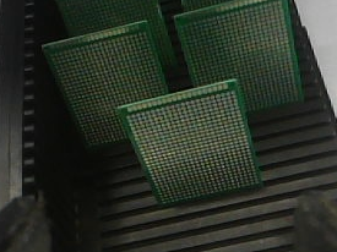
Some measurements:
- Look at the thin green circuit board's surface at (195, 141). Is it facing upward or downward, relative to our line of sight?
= Down.
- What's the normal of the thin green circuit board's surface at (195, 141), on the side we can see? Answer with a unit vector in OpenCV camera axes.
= x=0.07, y=0.67, z=-0.74
